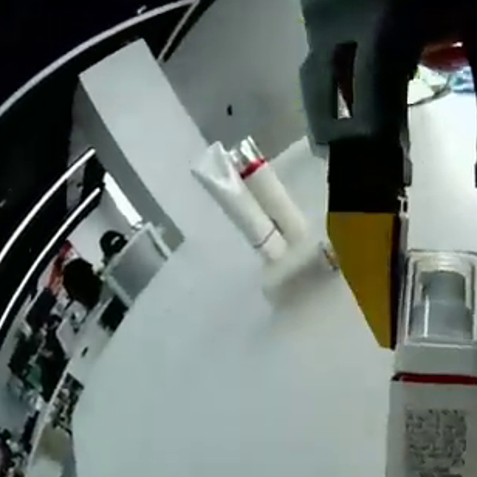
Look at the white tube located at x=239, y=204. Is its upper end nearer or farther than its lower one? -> Nearer
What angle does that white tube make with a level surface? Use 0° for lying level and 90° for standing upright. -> 88°
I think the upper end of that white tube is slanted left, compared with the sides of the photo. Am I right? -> Yep
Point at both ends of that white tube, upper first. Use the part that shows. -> x=201, y=152 and x=280, y=257
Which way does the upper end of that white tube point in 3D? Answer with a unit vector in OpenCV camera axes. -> [-0.64, -0.74, -0.21]
